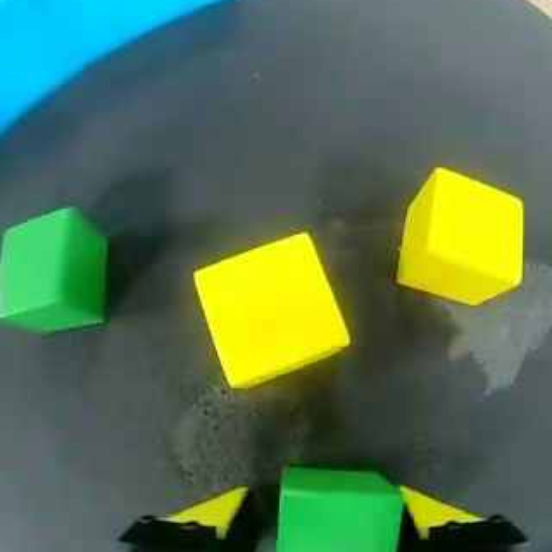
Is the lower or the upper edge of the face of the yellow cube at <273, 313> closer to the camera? lower
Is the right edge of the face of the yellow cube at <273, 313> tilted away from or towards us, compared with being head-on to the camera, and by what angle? 3 deg towards
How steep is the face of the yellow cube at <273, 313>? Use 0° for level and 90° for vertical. 4 deg
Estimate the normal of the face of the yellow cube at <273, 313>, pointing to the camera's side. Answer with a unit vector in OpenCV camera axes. x=-0.04, y=-0.26, z=-0.97
